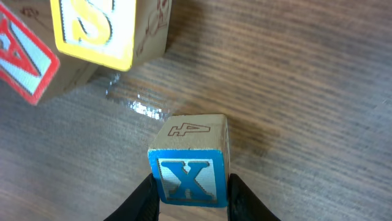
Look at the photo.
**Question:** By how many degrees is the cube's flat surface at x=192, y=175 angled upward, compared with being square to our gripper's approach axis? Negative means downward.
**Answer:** 3

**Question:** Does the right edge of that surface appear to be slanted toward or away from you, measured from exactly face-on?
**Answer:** toward me

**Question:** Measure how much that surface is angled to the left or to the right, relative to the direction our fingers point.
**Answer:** to the left by 10°

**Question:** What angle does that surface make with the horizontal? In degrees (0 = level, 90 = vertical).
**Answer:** 4°

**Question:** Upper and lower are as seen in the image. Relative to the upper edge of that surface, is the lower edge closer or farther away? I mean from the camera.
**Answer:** farther away

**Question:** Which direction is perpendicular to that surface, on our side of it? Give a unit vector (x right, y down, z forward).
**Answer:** (-0.17, 0.37, -0.91)

